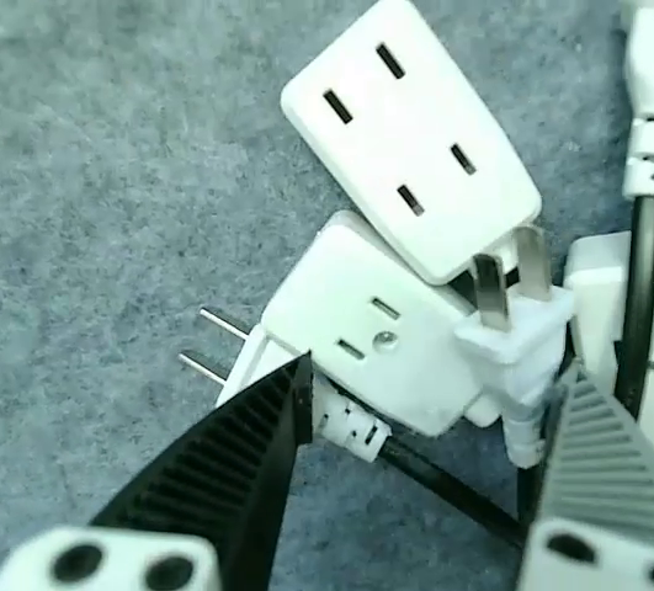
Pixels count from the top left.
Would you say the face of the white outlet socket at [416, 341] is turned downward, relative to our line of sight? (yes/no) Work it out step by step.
Normal (right, down, forward): [-0.07, 0.31, -0.95]
Result: Yes.
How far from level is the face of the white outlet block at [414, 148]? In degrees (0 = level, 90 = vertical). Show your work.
Normal (right, down, forward): [-0.07, 0.27, -0.96]
Up: [-0.10, 0.29, -0.95]
Result: 2 deg.
